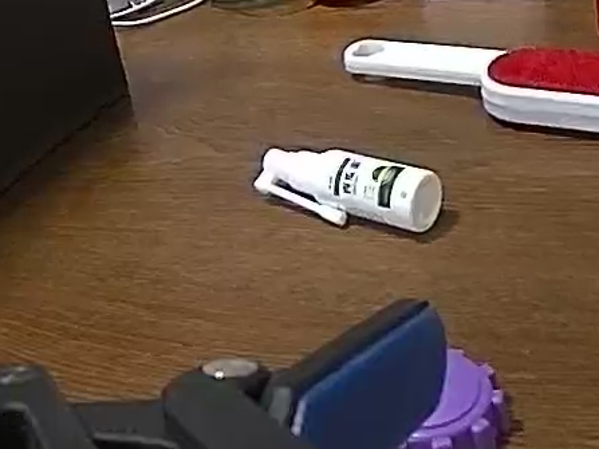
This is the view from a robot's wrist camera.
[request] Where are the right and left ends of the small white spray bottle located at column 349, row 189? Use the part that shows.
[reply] column 443, row 209 and column 255, row 168
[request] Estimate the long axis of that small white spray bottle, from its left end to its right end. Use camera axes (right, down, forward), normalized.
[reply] [0.76, 0.18, -0.62]
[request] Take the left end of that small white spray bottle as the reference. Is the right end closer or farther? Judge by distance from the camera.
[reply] Closer.
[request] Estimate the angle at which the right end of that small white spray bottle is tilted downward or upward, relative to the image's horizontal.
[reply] Down by 12°.
